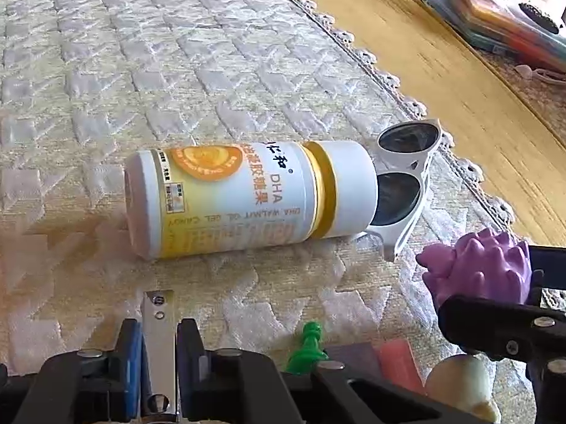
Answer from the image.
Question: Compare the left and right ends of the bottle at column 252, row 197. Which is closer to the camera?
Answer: The left end.

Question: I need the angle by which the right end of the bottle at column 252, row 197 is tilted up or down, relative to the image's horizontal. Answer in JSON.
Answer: {"direction": "up", "degrees": 5}

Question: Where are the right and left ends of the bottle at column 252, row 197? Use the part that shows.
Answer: column 377, row 185 and column 126, row 209

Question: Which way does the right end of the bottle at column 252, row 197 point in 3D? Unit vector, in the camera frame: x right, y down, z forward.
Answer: x=0.92, y=-0.10, z=0.39

